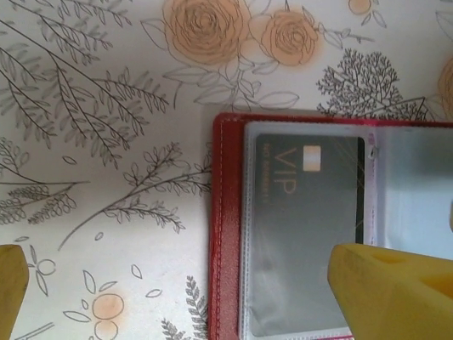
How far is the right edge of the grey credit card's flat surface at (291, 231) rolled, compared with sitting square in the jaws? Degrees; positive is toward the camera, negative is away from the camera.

0

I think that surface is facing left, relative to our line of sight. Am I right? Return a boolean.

false

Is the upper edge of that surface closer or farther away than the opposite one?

closer

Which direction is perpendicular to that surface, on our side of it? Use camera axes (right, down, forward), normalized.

x=0.11, y=0.10, z=-0.99

